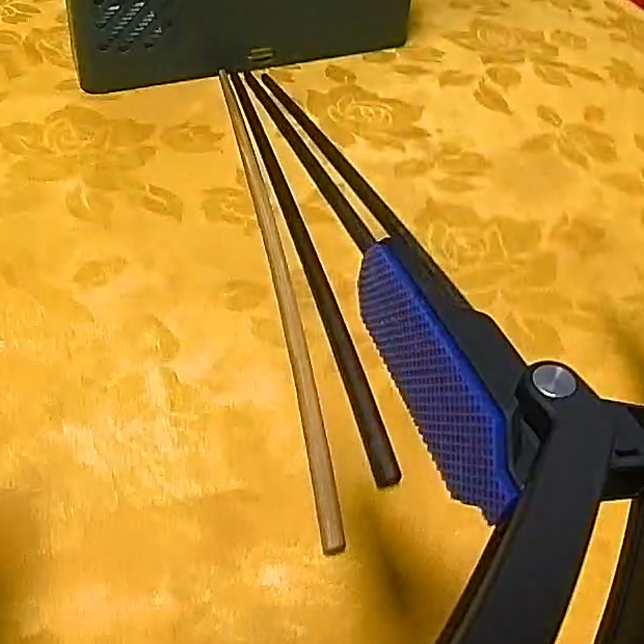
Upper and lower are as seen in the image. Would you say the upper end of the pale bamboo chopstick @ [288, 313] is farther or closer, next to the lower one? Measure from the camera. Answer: Farther
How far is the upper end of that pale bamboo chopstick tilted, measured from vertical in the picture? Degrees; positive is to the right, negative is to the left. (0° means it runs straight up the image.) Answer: -13
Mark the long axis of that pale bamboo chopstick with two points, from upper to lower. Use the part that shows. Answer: [226, 71] and [338, 553]
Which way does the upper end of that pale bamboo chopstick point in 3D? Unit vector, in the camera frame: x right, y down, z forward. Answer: (-0.23, -0.79, 0.58)
